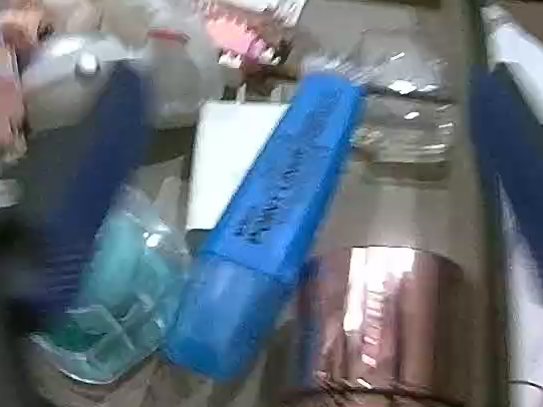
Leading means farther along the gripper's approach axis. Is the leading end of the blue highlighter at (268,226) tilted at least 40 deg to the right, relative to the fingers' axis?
nope
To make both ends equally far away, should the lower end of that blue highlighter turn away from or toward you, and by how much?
turn it 27 deg away from me
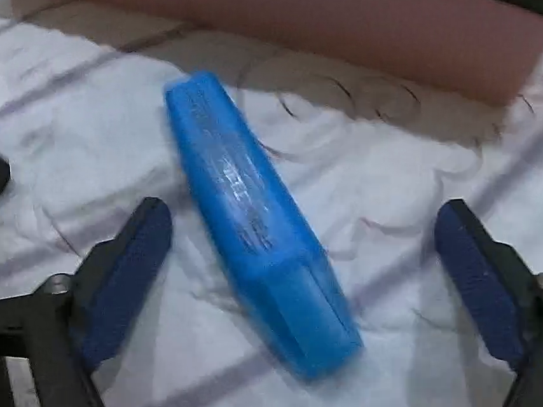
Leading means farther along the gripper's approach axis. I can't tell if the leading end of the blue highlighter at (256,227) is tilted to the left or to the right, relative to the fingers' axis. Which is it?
to the left
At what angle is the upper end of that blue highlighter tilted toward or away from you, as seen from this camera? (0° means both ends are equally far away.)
23 deg away from me
